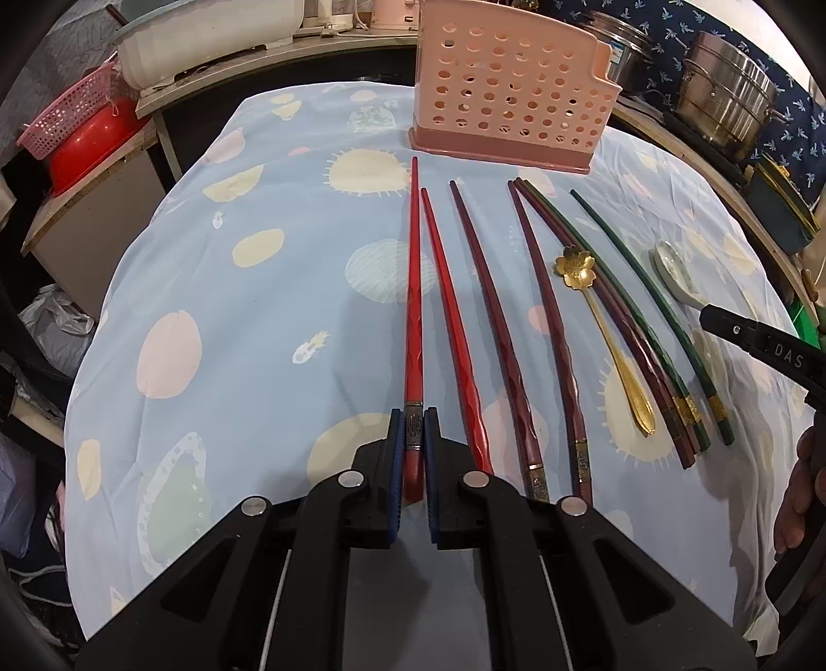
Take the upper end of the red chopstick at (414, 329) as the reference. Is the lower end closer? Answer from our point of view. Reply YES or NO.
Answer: YES
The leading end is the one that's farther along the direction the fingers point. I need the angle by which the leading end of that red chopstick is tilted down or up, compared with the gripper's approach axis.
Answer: 43° up
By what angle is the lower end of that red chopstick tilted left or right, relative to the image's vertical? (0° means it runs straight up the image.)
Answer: 0°
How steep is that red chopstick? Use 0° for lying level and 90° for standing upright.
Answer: 2°
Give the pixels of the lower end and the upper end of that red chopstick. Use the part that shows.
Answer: (413, 502) and (414, 156)
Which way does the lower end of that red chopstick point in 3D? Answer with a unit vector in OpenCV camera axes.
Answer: x=-0.01, y=0.85, z=-0.53
